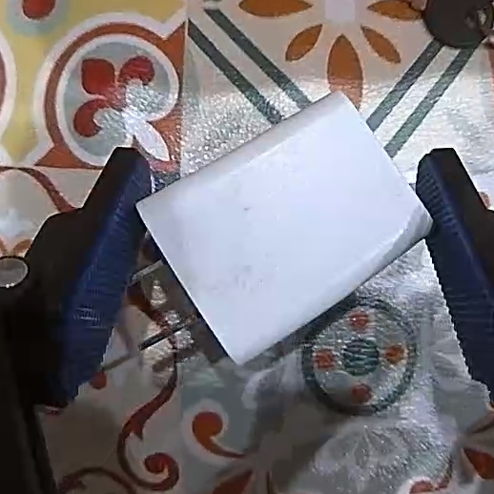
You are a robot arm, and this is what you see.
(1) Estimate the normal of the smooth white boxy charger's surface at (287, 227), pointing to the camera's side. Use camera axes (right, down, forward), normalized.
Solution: x=0.04, y=-0.04, z=-1.00
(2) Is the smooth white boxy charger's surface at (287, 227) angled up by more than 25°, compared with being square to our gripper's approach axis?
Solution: yes
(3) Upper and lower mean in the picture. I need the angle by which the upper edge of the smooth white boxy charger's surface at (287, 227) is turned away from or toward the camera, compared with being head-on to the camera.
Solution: away by 4°
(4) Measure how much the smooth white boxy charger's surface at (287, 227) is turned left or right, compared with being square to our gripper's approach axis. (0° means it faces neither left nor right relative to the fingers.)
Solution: right by 6°
